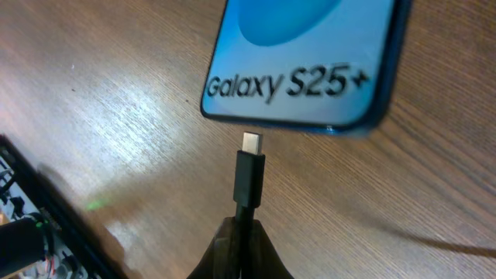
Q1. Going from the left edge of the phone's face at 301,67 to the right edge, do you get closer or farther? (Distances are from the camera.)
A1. closer

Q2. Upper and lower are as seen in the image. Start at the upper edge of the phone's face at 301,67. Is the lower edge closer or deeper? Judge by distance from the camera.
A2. closer

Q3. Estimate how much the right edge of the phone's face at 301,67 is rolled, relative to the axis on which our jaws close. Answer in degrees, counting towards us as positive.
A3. 42

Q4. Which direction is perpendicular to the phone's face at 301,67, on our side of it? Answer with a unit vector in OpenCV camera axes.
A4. x=-0.66, y=-0.21, z=-0.72

